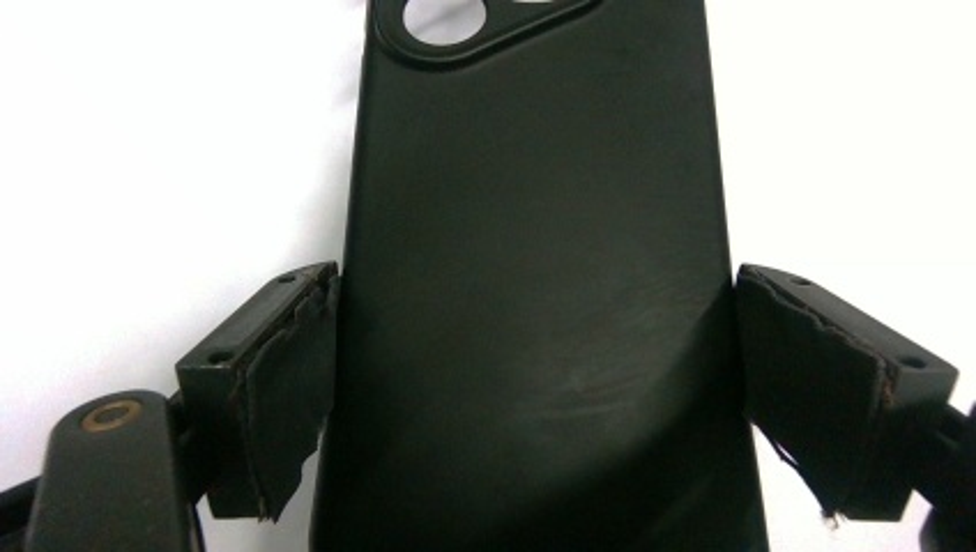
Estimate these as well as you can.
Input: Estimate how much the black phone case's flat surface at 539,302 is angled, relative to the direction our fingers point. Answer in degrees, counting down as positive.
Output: -32
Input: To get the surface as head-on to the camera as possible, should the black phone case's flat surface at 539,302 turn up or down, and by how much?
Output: turn it down by 12°
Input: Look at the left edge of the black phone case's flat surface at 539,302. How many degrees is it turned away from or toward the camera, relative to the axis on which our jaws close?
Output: away from the camera by 3°
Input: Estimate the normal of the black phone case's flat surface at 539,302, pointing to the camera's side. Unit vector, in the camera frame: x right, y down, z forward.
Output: (-0.05, -0.26, -0.97)
